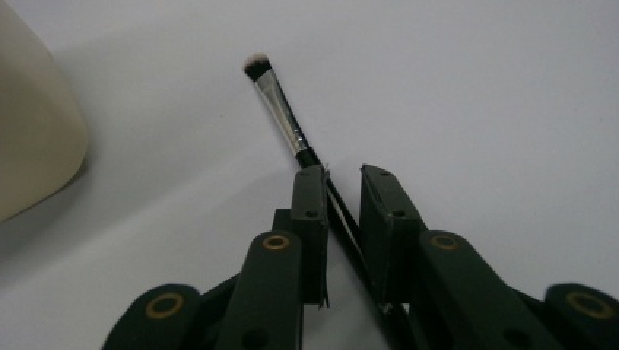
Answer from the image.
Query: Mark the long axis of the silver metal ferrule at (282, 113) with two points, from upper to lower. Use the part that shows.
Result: (262, 74) and (301, 150)
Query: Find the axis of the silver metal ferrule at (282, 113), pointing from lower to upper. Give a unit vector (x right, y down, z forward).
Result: [-0.42, -0.83, 0.37]
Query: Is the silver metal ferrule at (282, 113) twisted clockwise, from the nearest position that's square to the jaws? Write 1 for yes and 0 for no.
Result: 0
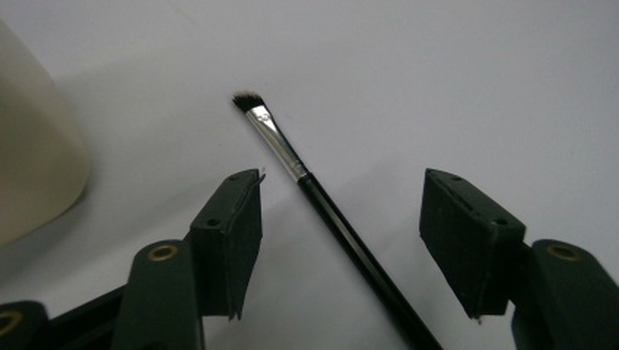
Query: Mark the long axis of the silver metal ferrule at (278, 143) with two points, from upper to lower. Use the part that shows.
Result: (253, 107) and (302, 177)
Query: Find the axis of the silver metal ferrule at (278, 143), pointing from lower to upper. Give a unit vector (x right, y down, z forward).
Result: [-0.54, -0.75, 0.39]
